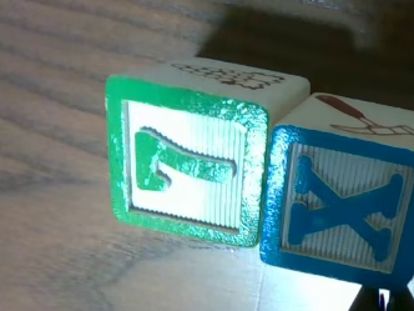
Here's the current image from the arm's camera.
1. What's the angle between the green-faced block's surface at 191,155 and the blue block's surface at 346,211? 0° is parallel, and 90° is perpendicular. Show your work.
Normal (right, down, forward): (-0.44, 0.31, -0.84)
Other normal: (-0.43, 0.30, -0.85)
Result: 1 degree
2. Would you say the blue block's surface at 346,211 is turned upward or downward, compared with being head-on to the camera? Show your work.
Normal (right, down, forward): (-0.43, 0.30, -0.85)
Result: down
